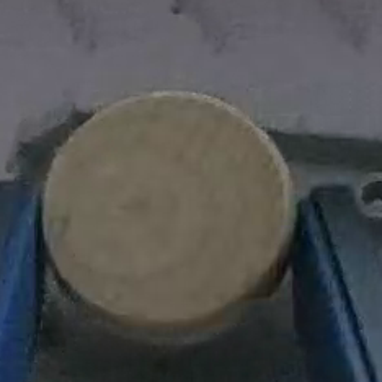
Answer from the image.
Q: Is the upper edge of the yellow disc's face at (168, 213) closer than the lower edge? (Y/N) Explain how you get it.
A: Normal (right, down, forward): (0.02, -0.36, -0.93)
Result: N
